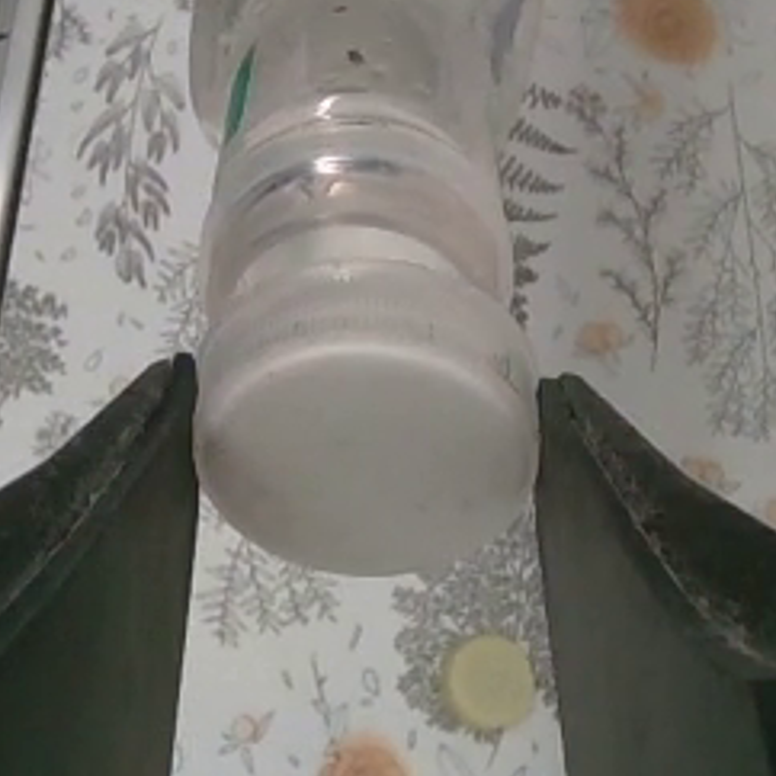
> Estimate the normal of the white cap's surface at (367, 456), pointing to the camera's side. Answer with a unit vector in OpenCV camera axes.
x=0.05, y=0.68, z=-0.74
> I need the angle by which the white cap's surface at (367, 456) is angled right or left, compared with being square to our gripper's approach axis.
3° right
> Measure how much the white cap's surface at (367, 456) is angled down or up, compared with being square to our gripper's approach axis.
14° up
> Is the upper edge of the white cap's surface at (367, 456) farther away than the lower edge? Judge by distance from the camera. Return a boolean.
false
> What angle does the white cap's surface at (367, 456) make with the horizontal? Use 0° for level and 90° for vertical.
59°
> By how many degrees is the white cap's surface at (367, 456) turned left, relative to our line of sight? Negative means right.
-3
